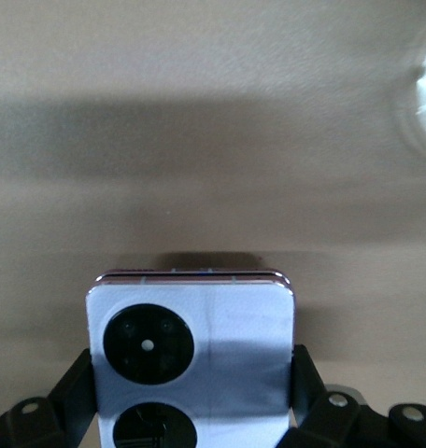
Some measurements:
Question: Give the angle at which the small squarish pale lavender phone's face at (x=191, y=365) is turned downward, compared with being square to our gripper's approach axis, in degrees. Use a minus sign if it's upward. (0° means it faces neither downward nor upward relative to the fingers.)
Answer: 5

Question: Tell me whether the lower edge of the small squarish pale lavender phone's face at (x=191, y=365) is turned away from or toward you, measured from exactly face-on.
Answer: Away.

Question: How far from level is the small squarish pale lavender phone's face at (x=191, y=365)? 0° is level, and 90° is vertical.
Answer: 7°.

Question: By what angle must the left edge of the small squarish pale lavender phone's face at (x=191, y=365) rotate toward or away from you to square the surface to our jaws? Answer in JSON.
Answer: {"turn": "away", "degrees": 2}

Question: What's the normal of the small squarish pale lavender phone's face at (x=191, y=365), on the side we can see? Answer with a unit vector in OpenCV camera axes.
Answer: x=0.02, y=0.20, z=-0.98

